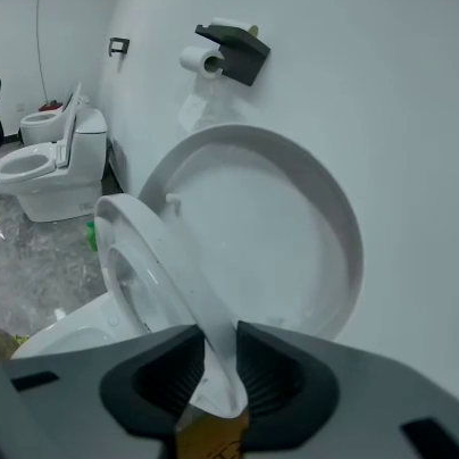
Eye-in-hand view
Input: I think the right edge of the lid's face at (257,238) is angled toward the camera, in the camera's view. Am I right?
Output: yes
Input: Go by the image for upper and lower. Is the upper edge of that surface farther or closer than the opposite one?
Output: closer
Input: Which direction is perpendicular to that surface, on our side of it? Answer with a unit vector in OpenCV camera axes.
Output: x=-0.56, y=0.20, z=-0.81
